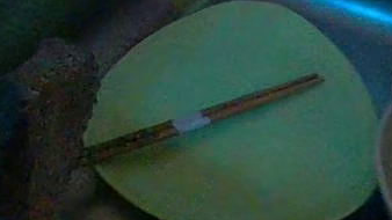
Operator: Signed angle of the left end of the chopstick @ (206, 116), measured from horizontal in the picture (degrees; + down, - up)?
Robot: 19
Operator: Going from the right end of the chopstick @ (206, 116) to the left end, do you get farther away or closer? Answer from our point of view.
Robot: Closer
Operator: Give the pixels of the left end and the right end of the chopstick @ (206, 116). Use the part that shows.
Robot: (85, 158) and (322, 76)
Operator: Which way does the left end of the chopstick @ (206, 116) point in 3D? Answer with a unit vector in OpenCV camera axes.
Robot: (-0.93, 0.31, -0.21)
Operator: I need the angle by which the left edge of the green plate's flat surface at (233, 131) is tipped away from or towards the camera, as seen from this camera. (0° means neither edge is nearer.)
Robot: 0°
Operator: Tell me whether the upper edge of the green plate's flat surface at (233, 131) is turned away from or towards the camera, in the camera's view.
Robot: Away
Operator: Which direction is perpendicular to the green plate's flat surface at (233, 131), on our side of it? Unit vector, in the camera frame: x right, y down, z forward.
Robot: (-0.06, -0.57, -0.82)
